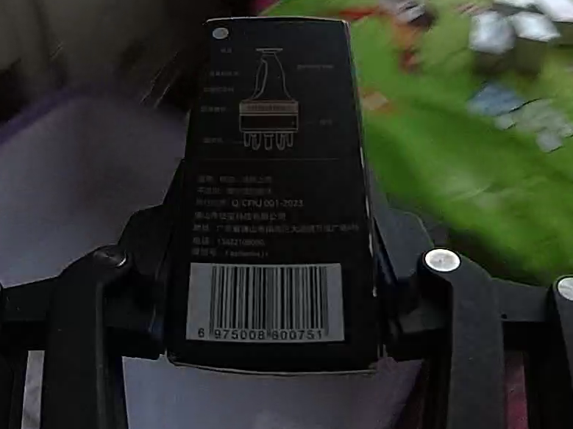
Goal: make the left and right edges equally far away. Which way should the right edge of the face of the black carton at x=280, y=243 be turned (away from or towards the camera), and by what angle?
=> 0°
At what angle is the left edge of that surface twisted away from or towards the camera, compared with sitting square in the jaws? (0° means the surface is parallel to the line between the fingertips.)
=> Away by 2°
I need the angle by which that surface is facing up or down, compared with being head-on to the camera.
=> Up by 18°
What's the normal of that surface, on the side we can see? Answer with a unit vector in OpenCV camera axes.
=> x=0.00, y=-0.36, z=-0.93
